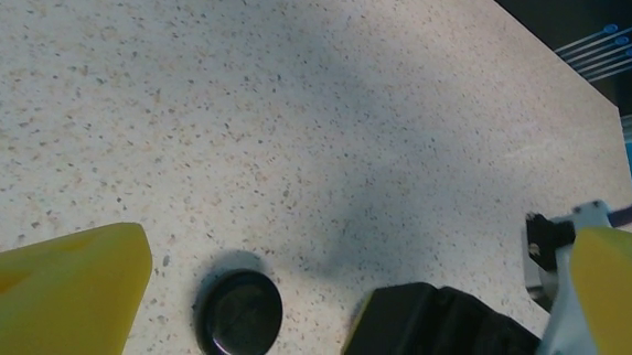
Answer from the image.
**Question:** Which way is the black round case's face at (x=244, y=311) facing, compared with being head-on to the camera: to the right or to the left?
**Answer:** to the right

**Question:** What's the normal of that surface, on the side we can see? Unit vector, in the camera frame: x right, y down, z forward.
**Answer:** x=0.59, y=-0.18, z=-0.79

